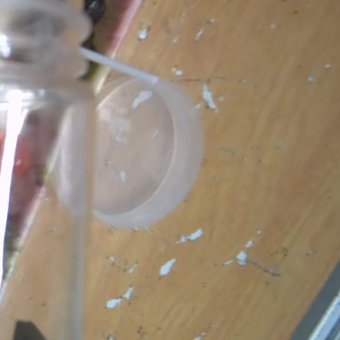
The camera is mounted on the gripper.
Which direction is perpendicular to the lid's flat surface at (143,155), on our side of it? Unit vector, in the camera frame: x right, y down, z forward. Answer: [0.77, 0.21, -0.61]
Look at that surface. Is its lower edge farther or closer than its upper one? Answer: Farther.
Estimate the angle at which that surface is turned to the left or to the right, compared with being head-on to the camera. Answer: 48° right.
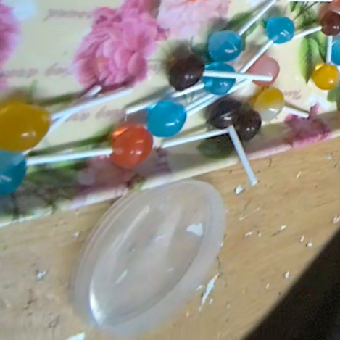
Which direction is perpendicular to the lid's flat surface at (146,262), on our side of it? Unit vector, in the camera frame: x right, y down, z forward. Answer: [0.57, 0.31, -0.76]
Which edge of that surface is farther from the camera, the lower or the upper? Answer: Lower.
